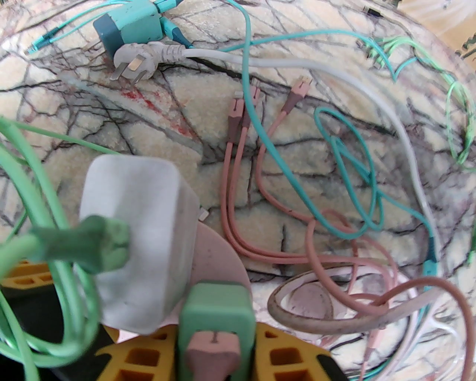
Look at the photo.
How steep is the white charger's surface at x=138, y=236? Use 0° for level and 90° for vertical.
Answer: 1 deg.
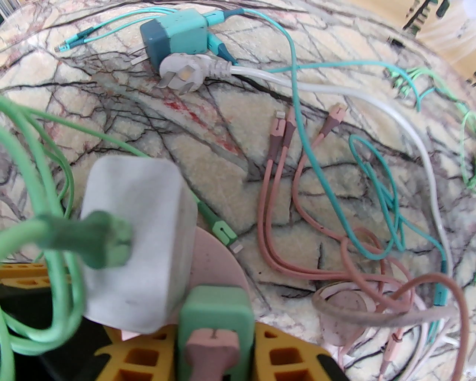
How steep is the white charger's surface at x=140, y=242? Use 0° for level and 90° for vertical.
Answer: 3 deg.
